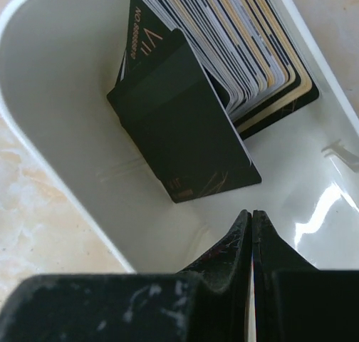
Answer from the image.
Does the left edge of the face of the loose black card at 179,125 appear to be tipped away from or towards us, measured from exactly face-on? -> Away
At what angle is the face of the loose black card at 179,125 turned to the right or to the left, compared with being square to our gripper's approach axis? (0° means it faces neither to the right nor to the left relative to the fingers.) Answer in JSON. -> {"direction": "left", "degrees": 36}
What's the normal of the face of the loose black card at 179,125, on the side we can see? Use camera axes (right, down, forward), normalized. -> [-0.72, 0.49, -0.49]
